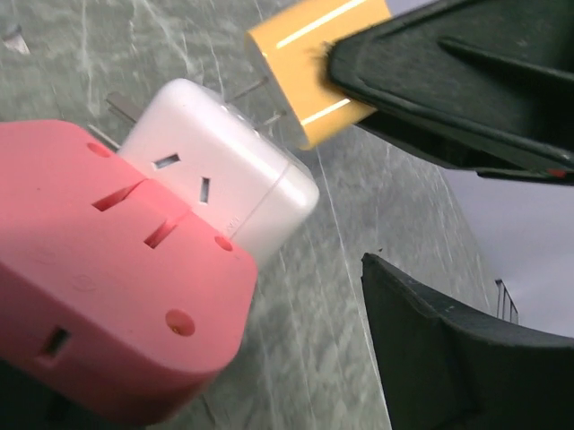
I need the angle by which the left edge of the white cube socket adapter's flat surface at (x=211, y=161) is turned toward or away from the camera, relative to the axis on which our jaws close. Toward the camera by 2 degrees.
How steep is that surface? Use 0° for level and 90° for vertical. 57 degrees.
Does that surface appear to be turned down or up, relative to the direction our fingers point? Up.
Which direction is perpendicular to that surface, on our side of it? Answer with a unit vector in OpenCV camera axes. [0.03, 0.17, -0.98]
